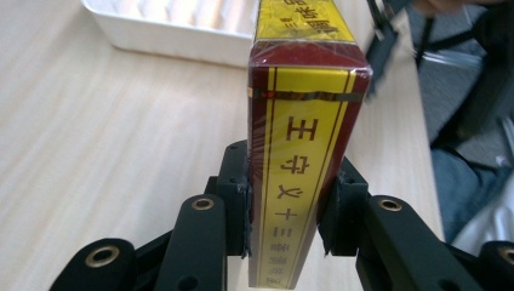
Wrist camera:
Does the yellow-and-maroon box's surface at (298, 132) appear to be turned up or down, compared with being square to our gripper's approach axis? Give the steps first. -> Normal (right, down, forward): [-0.03, 0.63, -0.78]
Fingers: [0.00, -0.30, 0.95]
Result: Down.
